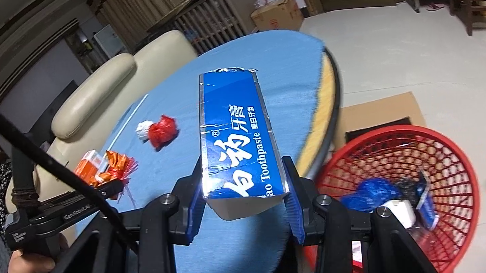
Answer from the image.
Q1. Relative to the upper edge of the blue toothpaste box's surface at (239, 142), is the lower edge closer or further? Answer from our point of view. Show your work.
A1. Normal (right, down, forward): (0.01, -0.58, -0.82)
Result: closer

